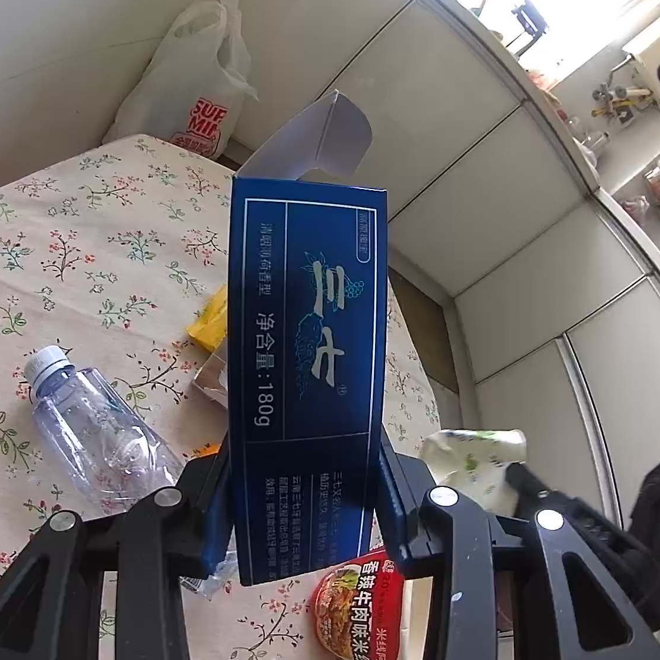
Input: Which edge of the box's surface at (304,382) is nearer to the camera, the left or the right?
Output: Left.
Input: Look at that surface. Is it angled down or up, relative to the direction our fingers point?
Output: Up.
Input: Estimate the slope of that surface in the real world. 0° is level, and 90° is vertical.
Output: 44°.
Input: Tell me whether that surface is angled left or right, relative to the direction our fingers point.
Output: Right.
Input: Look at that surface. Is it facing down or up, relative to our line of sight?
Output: Down.
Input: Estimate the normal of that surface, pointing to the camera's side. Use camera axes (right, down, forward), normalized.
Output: x=0.32, y=0.08, z=-0.95
